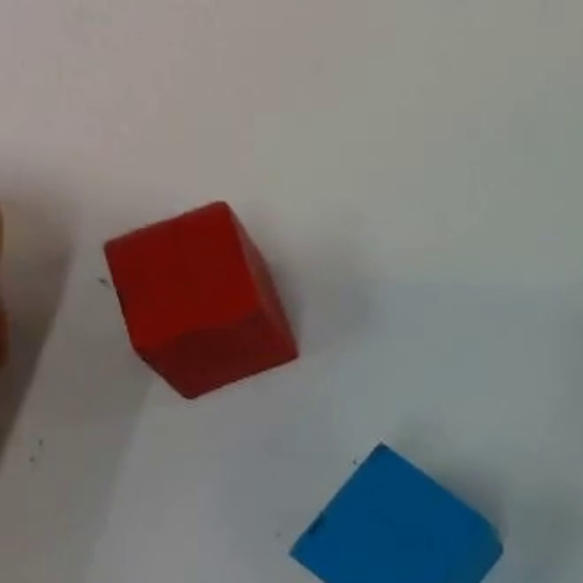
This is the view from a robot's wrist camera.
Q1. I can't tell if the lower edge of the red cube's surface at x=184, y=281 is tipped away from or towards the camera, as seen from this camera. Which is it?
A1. Towards.

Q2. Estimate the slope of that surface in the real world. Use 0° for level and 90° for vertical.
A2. 1 degree.

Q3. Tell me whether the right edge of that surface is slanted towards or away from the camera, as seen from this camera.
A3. Towards.

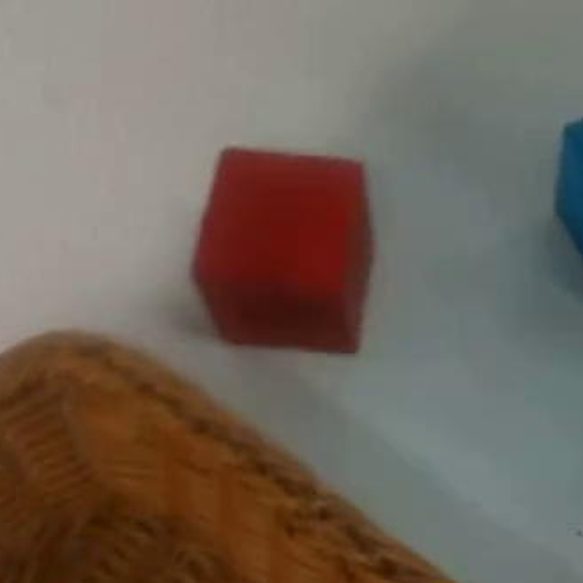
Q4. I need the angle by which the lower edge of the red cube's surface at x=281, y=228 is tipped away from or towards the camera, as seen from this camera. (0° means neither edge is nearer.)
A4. Towards by 33 degrees.

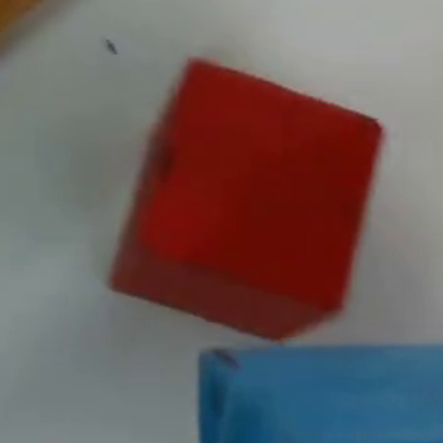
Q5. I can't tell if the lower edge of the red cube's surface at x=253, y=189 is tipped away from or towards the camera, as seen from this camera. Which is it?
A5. Towards.

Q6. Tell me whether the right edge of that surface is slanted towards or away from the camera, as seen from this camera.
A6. Away.

